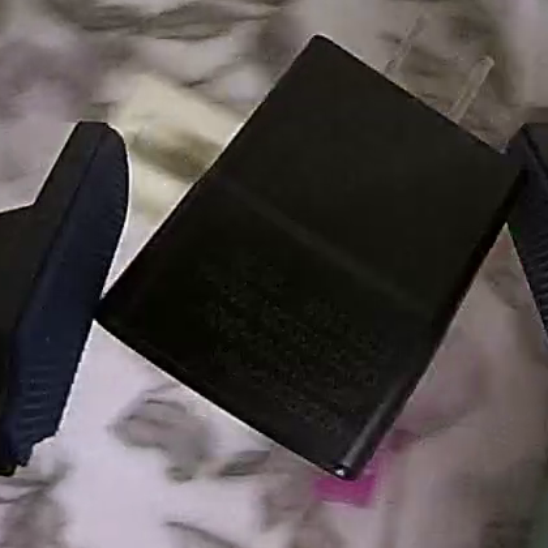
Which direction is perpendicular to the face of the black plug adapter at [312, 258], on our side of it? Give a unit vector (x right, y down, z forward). [0.03, -0.06, -1.00]
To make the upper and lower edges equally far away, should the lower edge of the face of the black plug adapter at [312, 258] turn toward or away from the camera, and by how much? Turn it 4 deg away from the camera
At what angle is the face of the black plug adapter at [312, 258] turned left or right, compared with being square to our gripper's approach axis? 4 deg right
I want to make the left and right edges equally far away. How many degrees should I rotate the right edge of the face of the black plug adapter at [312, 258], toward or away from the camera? Turn it 4 deg toward the camera
